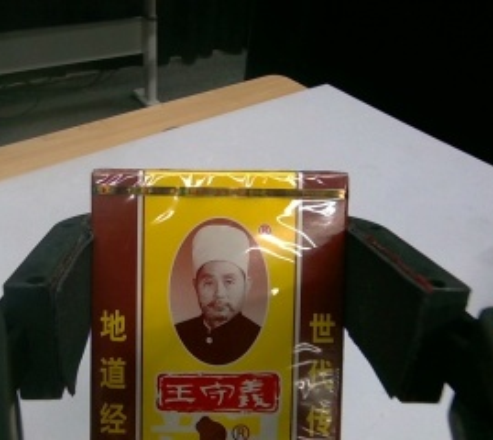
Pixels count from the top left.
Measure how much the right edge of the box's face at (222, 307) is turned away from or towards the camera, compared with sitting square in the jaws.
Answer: 0°
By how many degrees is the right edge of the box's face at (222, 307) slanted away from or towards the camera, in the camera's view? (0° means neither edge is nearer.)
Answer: away by 7°
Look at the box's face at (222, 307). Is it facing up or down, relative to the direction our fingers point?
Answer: up
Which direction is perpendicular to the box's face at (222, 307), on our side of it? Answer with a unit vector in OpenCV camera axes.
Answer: (0.17, 0.01, -0.98)
